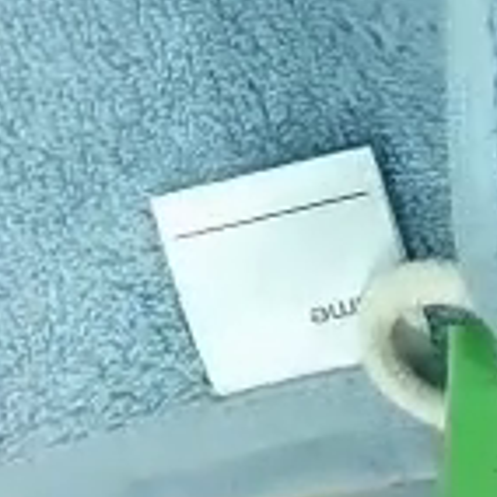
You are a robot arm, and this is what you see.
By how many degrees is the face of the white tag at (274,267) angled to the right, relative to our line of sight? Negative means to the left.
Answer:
-5
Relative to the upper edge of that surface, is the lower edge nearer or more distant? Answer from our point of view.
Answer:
More distant
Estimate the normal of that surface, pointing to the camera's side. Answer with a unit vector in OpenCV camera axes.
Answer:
(-0.10, 0.42, -0.90)
